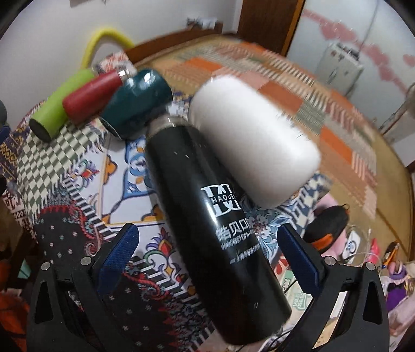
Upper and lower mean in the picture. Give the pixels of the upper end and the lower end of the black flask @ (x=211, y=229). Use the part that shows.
(x=162, y=115) and (x=265, y=338)
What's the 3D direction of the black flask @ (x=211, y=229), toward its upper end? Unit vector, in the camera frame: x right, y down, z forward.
(-0.40, -0.83, 0.39)
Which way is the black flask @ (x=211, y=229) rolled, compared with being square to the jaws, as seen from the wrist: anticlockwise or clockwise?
Anticlockwise.
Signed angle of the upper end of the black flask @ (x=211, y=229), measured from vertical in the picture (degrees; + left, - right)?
25
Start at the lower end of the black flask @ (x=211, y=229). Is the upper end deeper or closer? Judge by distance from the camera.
Deeper.
